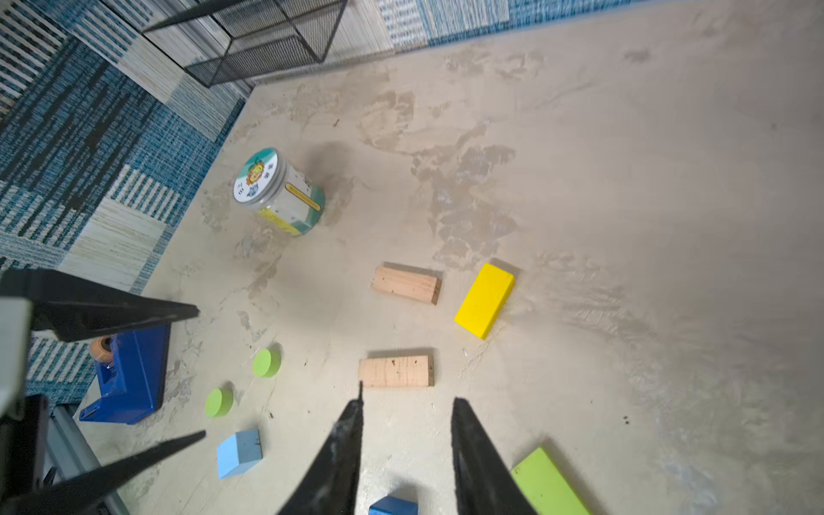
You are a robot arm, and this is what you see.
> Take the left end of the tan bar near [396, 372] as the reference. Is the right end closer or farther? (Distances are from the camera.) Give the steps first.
Ends: right [433, 371]; left [358, 374]
Axis, left to right (right, down, forward): (0.92, -0.17, -0.36)
Result: closer
